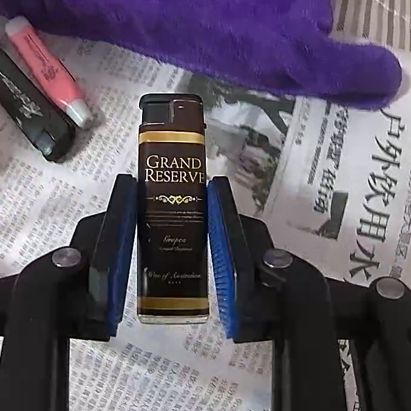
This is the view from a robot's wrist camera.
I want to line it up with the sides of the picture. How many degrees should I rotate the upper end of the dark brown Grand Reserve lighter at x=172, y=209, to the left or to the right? Turn it 2 deg to the right
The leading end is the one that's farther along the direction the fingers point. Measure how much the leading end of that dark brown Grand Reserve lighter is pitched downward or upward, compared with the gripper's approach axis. 50 deg upward
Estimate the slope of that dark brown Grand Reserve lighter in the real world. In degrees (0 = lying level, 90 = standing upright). 6 deg
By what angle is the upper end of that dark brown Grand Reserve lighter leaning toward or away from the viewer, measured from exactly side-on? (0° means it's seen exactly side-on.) 8 deg away from the viewer
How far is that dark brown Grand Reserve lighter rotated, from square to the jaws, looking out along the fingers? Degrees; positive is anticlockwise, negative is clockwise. 2
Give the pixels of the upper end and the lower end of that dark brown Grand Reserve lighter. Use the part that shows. x=169, y=94 and x=176, y=323
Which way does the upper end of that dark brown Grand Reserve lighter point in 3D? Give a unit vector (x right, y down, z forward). [-0.05, -0.99, 0.13]
